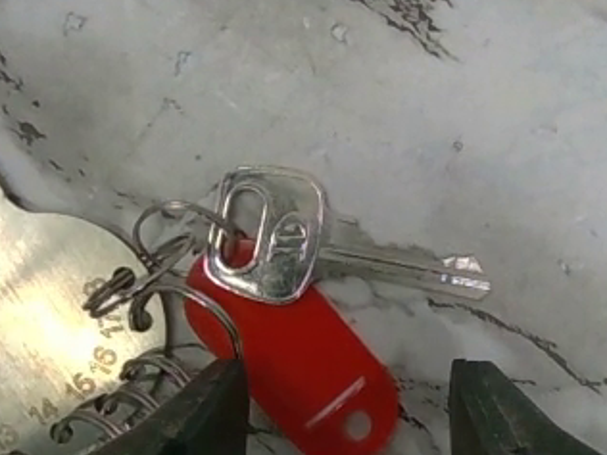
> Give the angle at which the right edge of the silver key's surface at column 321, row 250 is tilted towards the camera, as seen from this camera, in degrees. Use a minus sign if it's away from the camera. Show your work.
Normal (right, down, forward): (-0.06, 0.02, -1.00)
Result: 2
